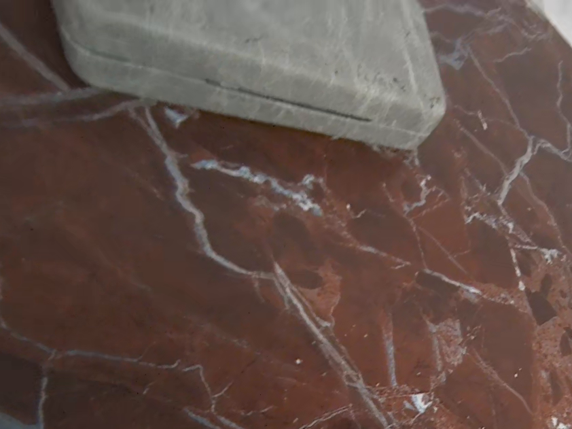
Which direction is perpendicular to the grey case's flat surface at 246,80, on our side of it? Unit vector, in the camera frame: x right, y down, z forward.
(0.20, 0.84, -0.50)

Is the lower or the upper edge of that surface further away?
the lower edge

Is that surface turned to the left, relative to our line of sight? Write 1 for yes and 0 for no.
0

